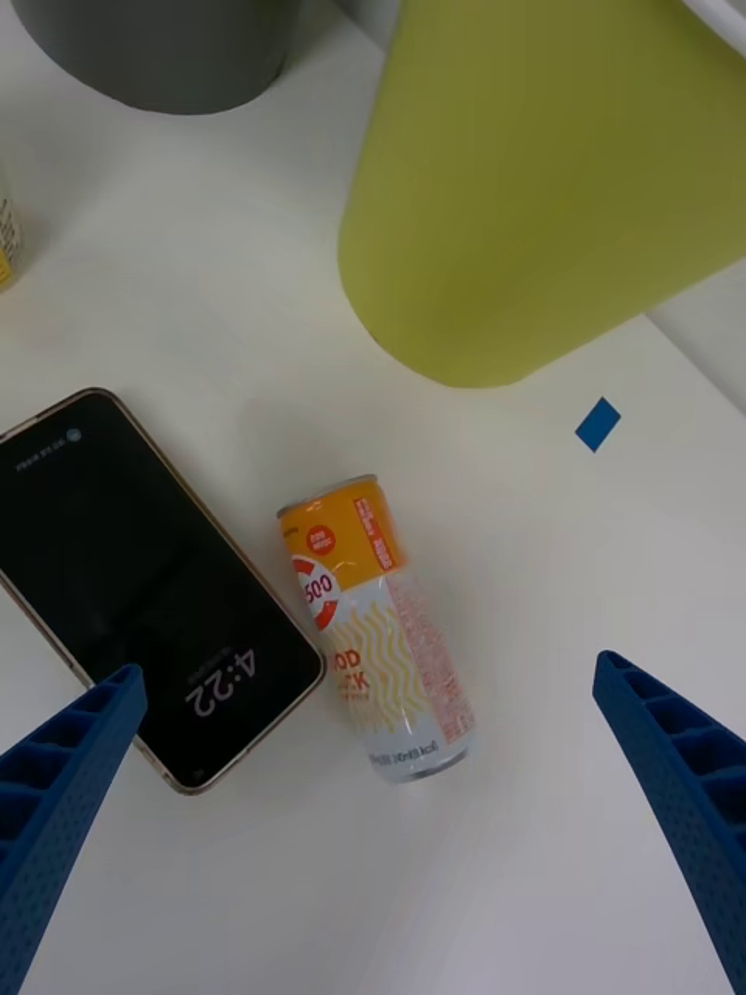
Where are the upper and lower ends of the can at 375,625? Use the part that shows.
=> 322,490 and 434,772
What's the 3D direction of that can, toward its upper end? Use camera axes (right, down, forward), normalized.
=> (-0.37, -0.92, 0.09)
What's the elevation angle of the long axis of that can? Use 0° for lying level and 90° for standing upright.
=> 0 degrees
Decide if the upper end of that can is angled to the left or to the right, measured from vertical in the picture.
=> left
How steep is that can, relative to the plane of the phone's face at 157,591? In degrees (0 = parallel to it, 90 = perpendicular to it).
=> 0 degrees
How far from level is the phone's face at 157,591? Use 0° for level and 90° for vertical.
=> 0 degrees
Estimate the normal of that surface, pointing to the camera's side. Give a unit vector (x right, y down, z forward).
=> (0.33, -0.22, -0.92)
